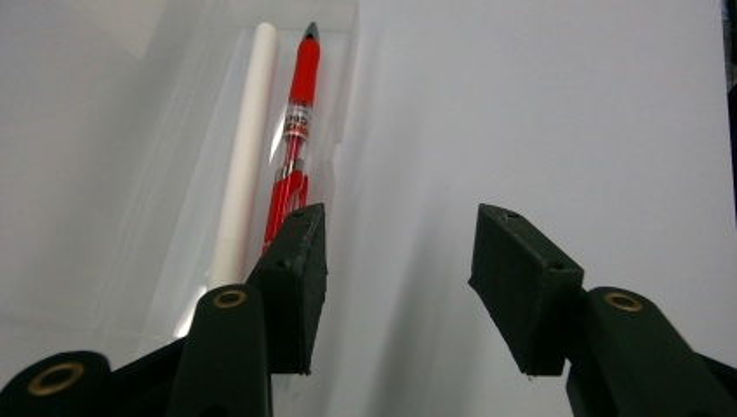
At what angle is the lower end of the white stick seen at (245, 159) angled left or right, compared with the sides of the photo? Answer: left by 10 deg
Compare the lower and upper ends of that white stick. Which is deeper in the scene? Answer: the upper end
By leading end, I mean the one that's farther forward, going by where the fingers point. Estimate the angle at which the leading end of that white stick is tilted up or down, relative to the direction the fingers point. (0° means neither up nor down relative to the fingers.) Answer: up by 50 deg
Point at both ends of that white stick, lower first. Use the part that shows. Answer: (222, 290) and (270, 23)
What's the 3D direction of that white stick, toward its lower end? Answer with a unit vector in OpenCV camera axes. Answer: [-0.03, 0.92, -0.39]
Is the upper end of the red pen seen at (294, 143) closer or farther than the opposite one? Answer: farther
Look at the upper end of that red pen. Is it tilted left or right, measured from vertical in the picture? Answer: right
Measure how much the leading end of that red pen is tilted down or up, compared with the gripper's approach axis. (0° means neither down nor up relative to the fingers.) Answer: up by 51 deg
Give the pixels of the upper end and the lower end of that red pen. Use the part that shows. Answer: (315, 23) and (275, 254)
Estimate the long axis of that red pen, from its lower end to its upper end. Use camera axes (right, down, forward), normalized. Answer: [0.08, -0.93, 0.37]
